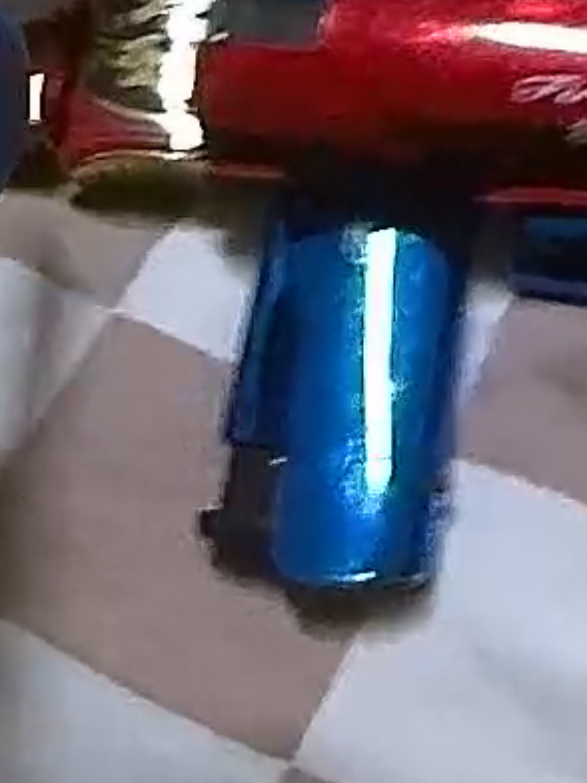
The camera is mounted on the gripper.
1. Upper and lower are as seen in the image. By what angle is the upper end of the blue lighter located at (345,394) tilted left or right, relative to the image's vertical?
9 degrees right
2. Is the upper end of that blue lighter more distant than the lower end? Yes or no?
yes
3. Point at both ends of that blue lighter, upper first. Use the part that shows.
(379,177) and (313,608)
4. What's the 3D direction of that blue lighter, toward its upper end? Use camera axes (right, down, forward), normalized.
[0.18, -0.95, 0.25]
